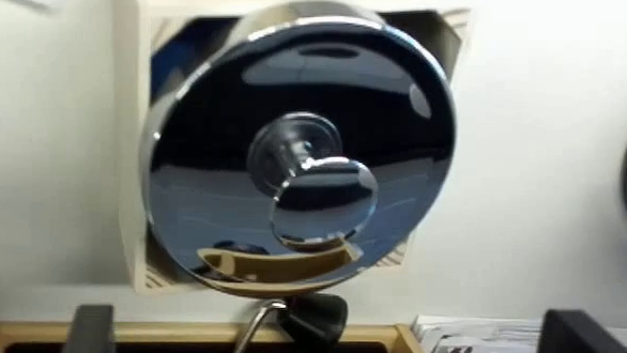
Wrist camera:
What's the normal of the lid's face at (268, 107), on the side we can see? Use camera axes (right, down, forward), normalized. x=0.31, y=0.53, z=-0.79
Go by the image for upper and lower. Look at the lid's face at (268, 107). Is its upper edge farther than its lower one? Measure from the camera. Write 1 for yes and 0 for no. 0
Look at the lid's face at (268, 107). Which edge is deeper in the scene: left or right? The right edge.
